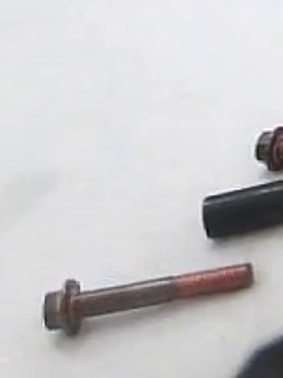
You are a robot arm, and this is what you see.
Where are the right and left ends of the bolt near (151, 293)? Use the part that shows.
(252, 274) and (43, 313)
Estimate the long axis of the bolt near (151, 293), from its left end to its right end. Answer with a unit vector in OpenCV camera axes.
[0.96, -0.10, -0.27]
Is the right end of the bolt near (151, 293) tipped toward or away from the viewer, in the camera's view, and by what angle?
toward by 15 degrees
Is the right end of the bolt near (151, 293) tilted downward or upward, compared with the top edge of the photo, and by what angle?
up by 10 degrees
